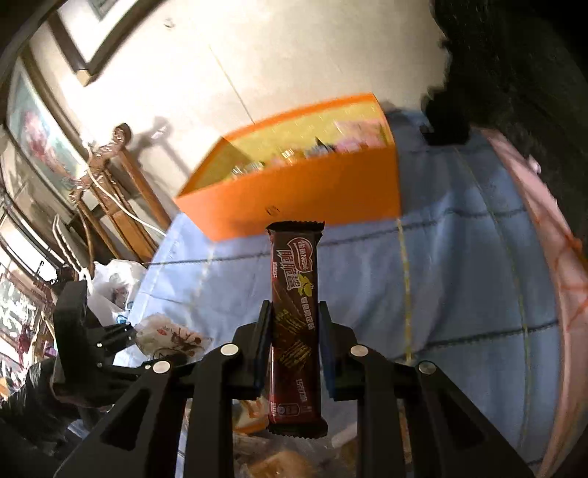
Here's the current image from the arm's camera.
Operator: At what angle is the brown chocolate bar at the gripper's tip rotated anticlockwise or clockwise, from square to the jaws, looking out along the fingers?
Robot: clockwise by 1°
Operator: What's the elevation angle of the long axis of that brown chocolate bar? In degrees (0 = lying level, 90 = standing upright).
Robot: 14°
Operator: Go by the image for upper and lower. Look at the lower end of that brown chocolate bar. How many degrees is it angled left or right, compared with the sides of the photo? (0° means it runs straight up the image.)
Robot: left by 1°
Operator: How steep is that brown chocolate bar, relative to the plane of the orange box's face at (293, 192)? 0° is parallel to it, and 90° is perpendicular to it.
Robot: 76°
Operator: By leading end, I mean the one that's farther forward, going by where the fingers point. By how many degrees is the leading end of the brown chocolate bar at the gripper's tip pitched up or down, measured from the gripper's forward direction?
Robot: up by 54°
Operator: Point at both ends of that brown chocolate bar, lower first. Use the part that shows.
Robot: (293, 438) and (297, 221)
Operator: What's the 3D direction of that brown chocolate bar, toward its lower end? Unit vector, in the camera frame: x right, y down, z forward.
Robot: x=-0.02, y=0.92, z=-0.40
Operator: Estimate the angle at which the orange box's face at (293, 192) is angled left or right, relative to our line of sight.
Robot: left by 13°
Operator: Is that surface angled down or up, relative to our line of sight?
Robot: down
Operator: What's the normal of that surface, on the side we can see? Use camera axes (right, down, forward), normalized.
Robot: x=-0.17, y=0.81, z=-0.56
